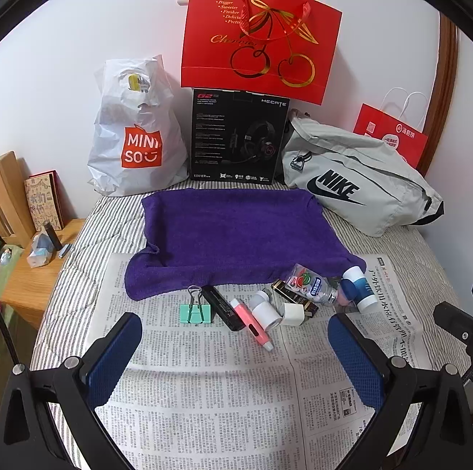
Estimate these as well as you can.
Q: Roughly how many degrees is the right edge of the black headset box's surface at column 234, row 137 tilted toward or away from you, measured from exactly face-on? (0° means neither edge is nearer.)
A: 4 degrees away.
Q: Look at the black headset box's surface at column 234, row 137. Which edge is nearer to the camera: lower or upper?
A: Upper.
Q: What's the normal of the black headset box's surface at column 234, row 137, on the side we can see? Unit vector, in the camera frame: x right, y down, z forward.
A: x=0.07, y=0.69, z=-0.72
